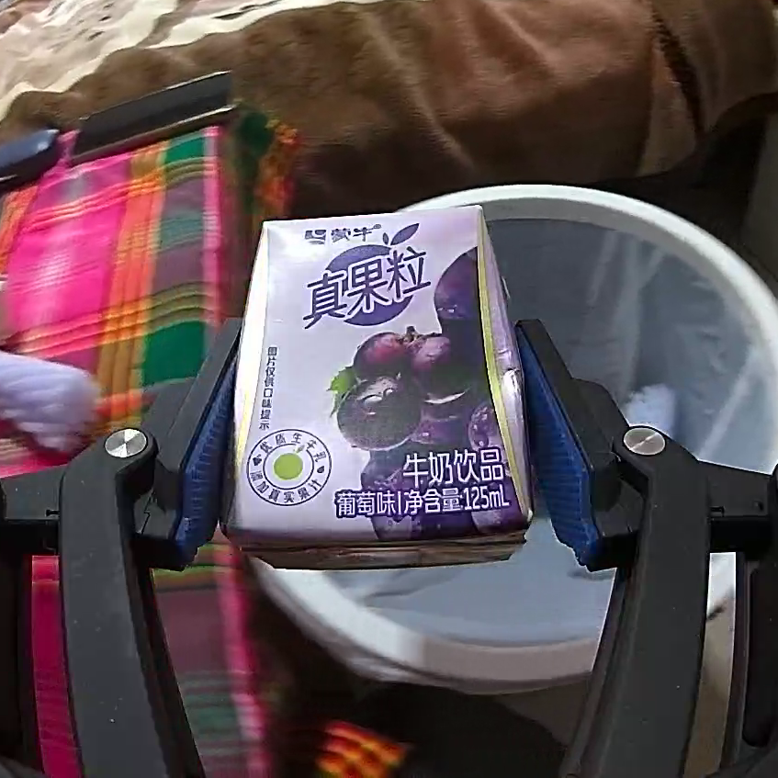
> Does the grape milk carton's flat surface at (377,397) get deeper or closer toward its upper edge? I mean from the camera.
deeper
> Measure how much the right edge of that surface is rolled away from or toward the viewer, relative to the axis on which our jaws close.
toward by 6 degrees
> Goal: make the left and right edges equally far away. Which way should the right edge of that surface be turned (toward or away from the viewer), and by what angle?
turn it away from the viewer by 6 degrees
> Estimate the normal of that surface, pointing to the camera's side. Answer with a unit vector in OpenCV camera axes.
[-0.08, -0.41, -0.91]
